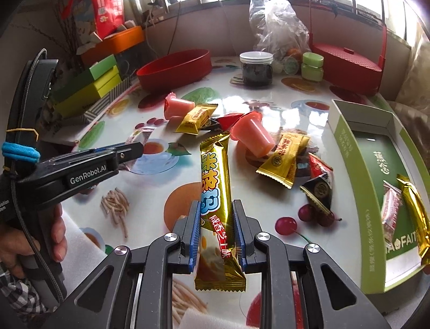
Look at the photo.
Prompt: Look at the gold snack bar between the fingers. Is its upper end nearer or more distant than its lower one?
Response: more distant

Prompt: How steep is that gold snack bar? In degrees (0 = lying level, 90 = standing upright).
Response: 4°

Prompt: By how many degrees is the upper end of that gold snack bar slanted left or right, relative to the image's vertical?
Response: left by 2°

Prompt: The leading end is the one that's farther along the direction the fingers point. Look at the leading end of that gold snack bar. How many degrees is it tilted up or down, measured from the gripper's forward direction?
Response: up by 39°

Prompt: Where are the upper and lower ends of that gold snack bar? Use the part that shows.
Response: (213, 132) and (219, 292)

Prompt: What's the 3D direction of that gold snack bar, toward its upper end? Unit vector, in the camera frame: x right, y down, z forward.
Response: [-0.03, -0.82, 0.58]

